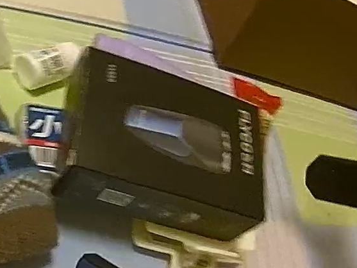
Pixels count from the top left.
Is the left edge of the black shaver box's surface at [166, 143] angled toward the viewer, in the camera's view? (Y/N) Y
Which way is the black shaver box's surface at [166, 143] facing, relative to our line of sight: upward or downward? up
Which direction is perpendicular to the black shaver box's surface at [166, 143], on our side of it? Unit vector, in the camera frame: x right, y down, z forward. [0.49, -0.43, -0.76]
